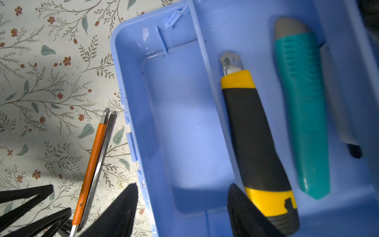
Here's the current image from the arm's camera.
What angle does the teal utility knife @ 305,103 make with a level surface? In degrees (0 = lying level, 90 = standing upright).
2 deg
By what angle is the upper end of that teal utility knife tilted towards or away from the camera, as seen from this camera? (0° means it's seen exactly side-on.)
towards the camera by 2 deg
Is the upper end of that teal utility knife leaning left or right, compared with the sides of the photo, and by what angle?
left by 8 deg
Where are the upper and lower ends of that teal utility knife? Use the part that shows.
292,11 and 318,199
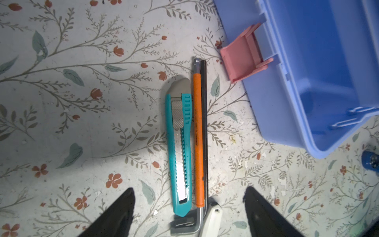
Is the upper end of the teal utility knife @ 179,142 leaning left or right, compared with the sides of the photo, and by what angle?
left by 2 deg
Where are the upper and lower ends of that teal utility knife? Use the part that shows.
177,78 and 182,216
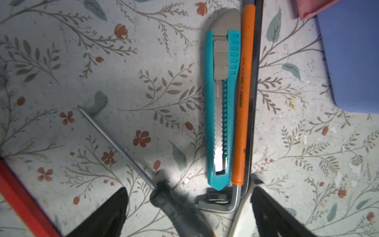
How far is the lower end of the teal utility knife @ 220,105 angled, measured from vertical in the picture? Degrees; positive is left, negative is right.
2
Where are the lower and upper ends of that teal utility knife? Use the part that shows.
217,190 and 224,9
